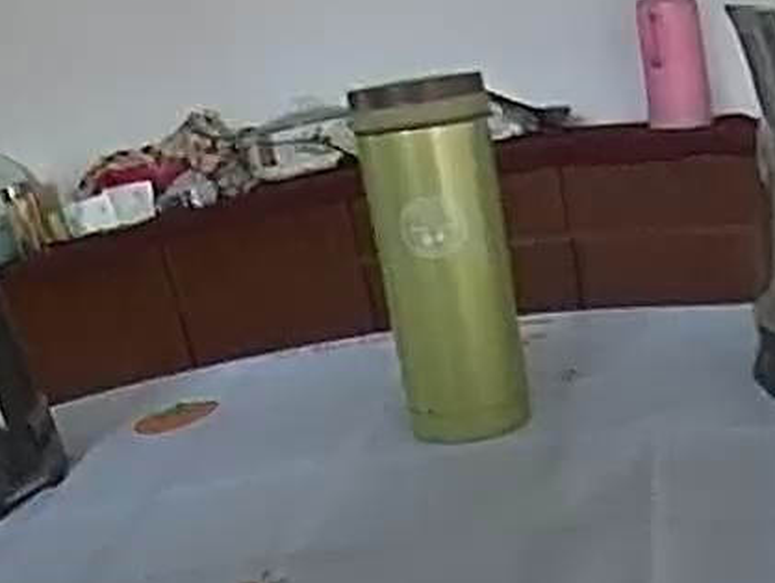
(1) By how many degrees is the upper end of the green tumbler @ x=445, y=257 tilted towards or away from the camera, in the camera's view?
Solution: 10° towards
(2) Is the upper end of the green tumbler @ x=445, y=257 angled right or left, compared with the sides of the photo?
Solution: left
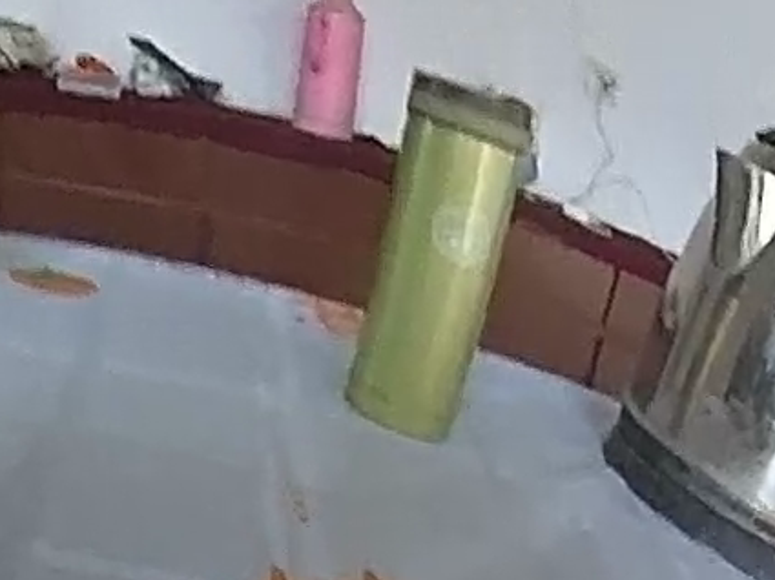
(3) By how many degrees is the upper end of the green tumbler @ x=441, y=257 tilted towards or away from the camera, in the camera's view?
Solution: 8° towards
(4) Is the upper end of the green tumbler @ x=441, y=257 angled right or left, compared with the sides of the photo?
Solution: right
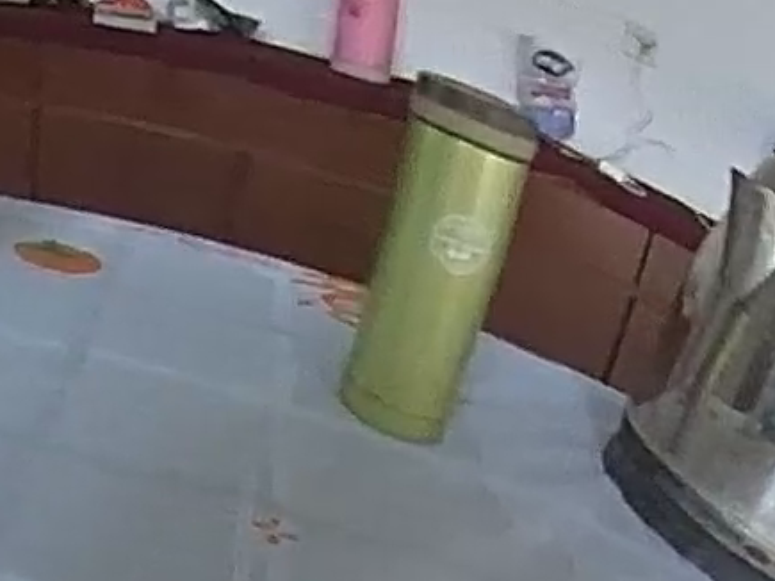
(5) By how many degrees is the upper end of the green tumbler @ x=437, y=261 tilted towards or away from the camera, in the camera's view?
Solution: 14° towards
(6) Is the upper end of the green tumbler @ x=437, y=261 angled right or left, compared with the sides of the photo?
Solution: right
